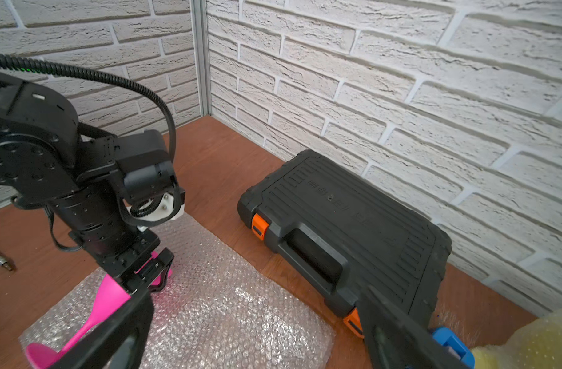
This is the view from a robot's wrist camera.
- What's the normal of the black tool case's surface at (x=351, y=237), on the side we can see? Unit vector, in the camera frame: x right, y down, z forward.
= x=0.17, y=-0.71, z=-0.69
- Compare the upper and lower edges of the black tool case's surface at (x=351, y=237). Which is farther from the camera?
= upper
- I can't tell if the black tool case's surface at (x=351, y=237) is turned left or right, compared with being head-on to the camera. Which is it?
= right
